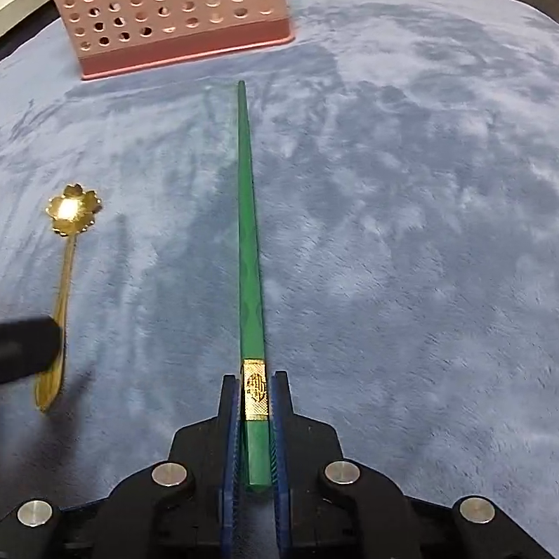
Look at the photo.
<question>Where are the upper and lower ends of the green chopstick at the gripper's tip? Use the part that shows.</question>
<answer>(242, 81) and (259, 492)</answer>
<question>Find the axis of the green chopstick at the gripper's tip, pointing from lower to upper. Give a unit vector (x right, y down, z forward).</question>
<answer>x=-0.08, y=-0.74, z=0.67</answer>
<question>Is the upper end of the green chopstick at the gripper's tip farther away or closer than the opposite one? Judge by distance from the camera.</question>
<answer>Farther away</answer>
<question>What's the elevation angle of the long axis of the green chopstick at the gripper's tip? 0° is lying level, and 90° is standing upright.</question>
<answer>6 deg</answer>
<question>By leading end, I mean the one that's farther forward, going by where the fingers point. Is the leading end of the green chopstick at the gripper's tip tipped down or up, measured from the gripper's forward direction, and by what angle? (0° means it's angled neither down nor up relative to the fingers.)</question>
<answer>Up by 33 deg</answer>
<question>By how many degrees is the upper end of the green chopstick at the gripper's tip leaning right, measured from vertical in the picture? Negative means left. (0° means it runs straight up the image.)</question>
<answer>-2</answer>
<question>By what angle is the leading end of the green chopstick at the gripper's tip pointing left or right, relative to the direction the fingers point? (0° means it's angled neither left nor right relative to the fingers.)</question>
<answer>Left by 3 deg</answer>
